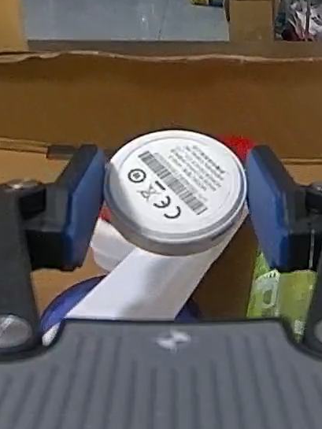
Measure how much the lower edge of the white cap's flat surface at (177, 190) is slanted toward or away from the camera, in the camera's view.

42° toward the camera

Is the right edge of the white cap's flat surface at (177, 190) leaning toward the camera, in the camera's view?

Nope

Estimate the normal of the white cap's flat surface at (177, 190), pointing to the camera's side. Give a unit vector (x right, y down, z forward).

[0.10, -0.64, -0.76]

